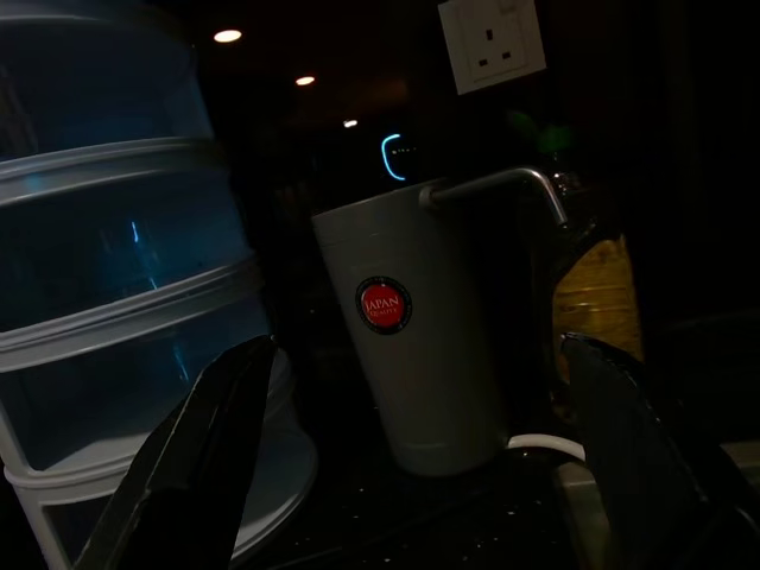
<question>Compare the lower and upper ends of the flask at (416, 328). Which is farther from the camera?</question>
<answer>Lower</answer>
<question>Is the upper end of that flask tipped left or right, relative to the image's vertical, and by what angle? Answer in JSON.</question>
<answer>{"direction": "left", "degrees": 19}</answer>
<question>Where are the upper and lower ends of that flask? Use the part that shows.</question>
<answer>(369, 196) and (465, 471)</answer>
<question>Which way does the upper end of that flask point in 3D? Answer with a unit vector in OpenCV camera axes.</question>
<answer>[-0.33, -0.92, -0.23]</answer>
